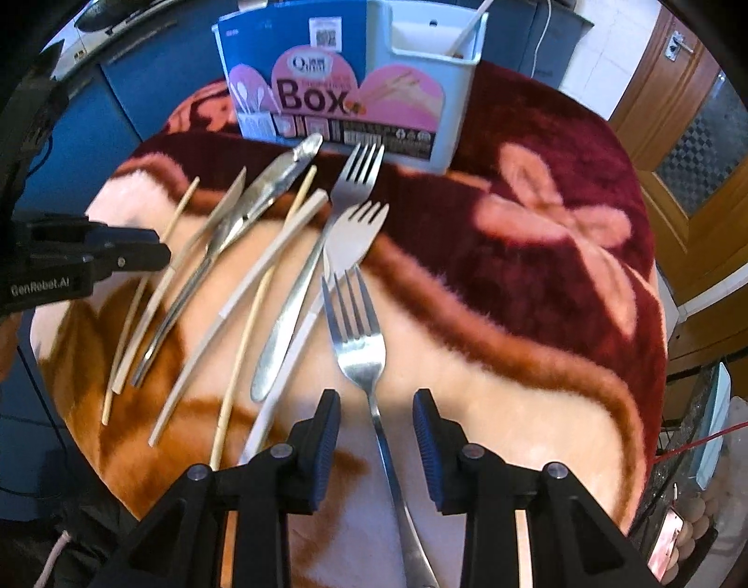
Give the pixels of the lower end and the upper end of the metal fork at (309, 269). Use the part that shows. (254, 401) and (377, 142)
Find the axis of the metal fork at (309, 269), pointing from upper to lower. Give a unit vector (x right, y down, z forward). (-0.32, 0.87, -0.38)
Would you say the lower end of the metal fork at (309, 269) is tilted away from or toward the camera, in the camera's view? toward the camera
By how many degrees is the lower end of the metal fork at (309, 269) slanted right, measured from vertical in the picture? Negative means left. -25
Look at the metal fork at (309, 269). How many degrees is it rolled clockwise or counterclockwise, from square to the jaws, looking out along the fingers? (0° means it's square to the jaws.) 22° clockwise
